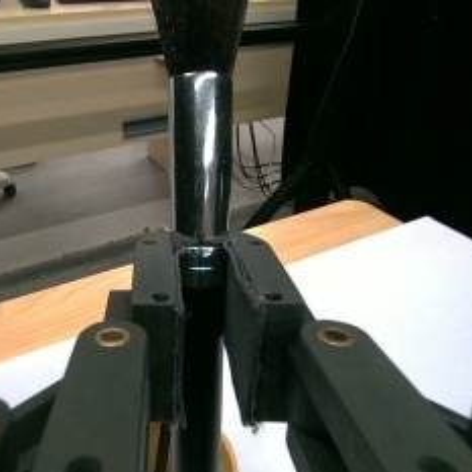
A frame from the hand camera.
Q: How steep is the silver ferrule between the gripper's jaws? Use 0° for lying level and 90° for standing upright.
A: 63 degrees
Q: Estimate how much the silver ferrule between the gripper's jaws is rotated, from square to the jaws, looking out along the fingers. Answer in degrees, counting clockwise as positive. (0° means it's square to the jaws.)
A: -1
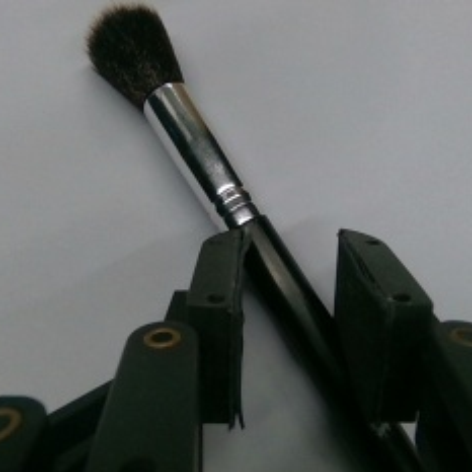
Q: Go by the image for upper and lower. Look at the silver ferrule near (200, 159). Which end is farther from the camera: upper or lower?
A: The upper end
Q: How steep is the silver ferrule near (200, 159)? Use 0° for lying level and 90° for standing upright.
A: 4 degrees
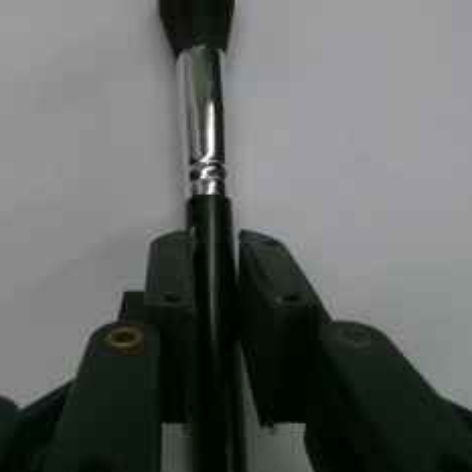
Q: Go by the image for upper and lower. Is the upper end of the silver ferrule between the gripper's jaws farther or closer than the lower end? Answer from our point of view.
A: Farther
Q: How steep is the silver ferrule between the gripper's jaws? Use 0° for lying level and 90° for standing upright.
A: 5 degrees
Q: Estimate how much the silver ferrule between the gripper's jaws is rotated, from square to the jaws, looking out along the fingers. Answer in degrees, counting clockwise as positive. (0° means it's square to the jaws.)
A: -2
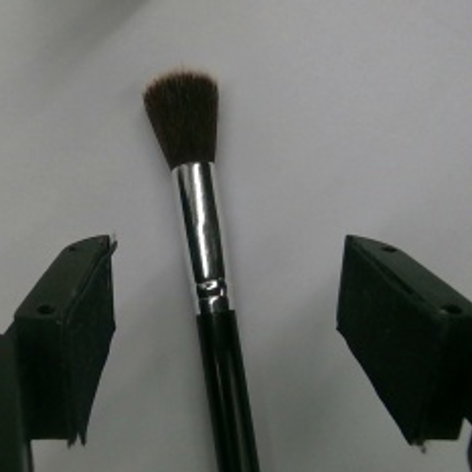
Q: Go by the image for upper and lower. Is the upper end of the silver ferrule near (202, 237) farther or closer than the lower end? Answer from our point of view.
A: Farther
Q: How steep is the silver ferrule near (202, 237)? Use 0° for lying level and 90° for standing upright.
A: 0 degrees
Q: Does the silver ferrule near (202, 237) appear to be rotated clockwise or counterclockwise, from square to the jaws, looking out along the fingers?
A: Counterclockwise
